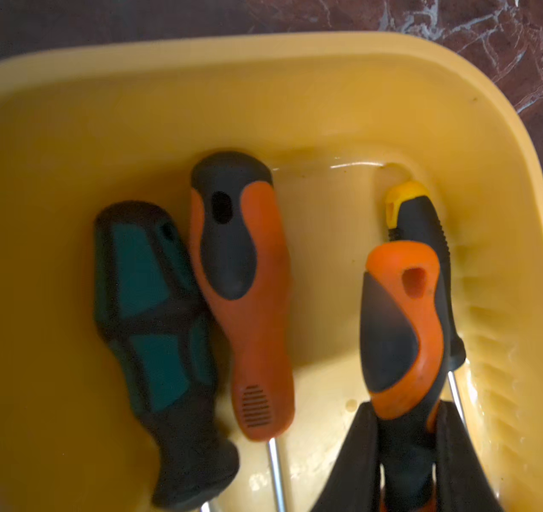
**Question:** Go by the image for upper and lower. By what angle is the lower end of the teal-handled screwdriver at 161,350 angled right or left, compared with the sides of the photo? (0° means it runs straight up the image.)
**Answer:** 15° right.

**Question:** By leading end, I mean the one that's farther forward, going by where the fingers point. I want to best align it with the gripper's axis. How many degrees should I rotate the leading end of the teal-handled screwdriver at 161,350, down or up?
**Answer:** Turn it 71° down.

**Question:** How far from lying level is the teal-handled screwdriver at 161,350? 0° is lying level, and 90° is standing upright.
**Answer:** 5°.

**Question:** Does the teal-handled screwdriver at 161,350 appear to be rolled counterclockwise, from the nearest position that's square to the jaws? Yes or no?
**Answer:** Yes.

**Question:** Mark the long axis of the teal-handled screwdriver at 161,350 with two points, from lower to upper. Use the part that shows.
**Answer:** 203,504 and 121,201

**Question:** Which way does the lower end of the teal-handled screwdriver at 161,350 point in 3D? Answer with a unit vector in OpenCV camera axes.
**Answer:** [0.20, 0.98, 0.06]

